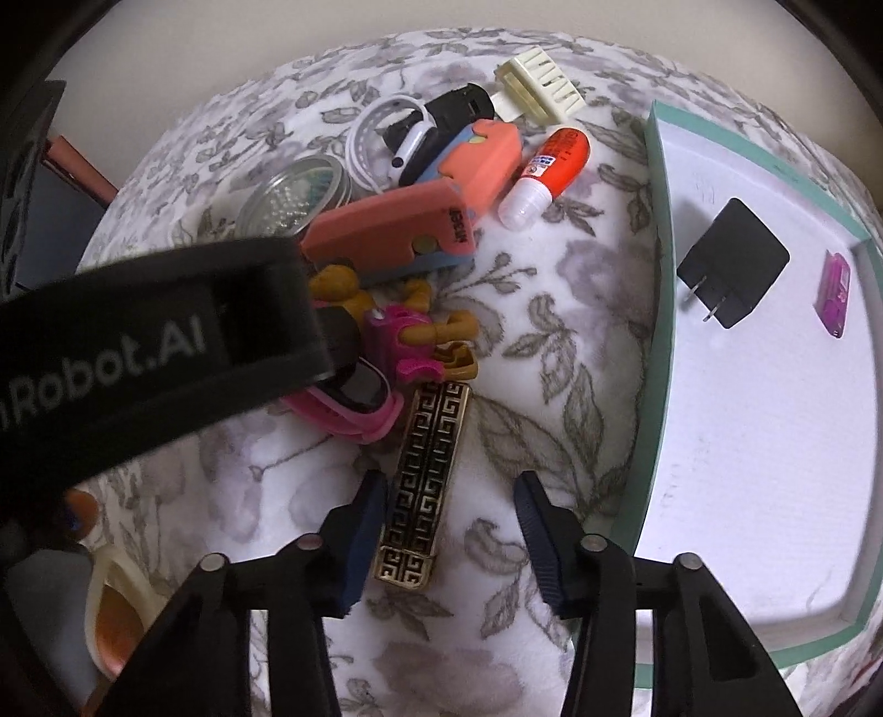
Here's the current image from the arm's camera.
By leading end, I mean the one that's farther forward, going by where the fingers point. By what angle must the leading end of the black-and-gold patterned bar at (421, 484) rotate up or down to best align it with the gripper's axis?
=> turn it 63 degrees down
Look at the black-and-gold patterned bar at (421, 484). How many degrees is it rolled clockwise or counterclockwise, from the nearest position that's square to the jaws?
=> 13 degrees clockwise
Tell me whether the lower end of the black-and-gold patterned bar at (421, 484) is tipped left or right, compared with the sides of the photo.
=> left
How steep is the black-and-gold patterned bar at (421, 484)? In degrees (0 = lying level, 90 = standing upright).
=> 2 degrees
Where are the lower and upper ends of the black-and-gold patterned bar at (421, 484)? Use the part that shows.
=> (399, 591) and (444, 377)
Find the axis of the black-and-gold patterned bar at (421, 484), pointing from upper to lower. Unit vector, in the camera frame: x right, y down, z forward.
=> x=-0.21, y=0.93, z=-0.29
